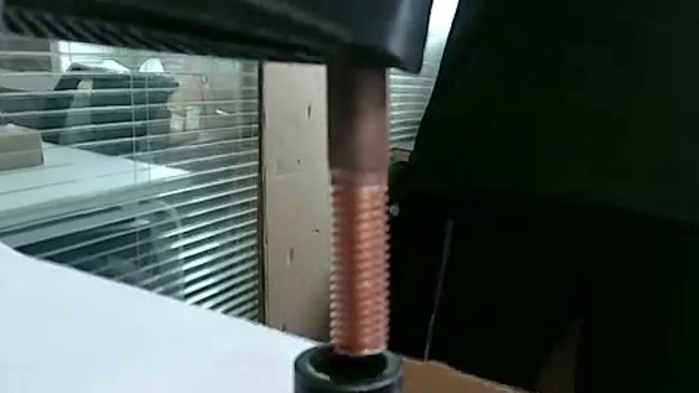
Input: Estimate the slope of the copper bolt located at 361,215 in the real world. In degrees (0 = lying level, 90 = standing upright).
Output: 83 degrees
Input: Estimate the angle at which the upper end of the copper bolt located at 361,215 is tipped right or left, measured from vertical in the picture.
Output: 1 degree right
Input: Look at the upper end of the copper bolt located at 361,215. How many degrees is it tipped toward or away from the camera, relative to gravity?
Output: 6 degrees away from the camera
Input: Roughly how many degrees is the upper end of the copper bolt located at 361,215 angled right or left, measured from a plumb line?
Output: 4 degrees left
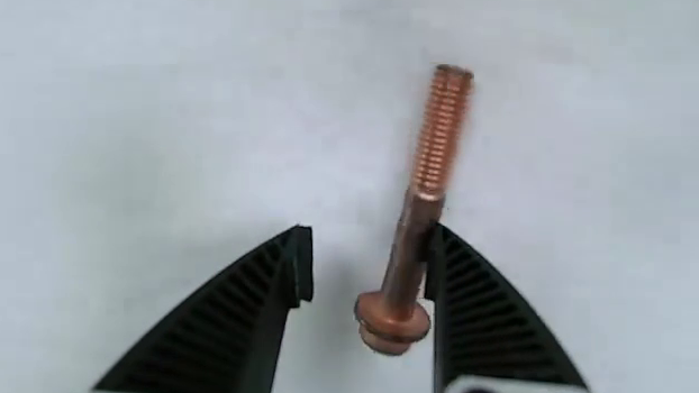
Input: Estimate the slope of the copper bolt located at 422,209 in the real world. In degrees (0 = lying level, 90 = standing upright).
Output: 11 degrees
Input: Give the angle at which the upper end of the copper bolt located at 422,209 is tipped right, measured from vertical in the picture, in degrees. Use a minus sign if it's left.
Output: 14
